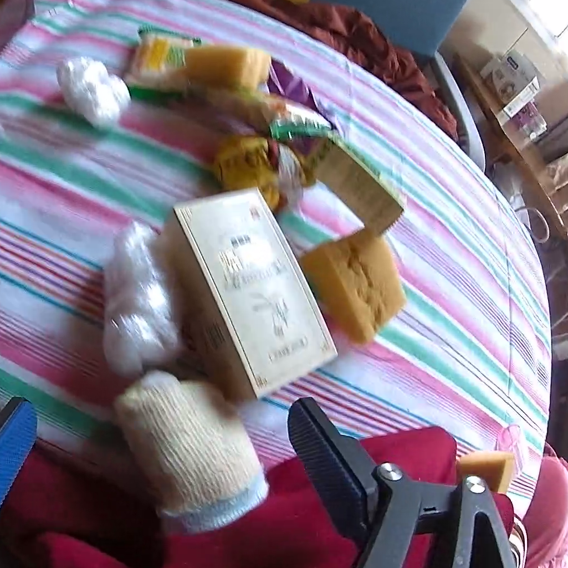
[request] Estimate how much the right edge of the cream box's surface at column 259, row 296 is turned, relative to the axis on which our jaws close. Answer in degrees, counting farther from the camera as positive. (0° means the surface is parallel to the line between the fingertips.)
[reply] 9
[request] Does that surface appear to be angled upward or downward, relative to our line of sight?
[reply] up
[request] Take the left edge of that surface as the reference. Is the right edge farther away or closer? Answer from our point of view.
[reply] farther away
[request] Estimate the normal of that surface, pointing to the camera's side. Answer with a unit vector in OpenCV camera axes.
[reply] x=0.47, y=-0.32, z=-0.82
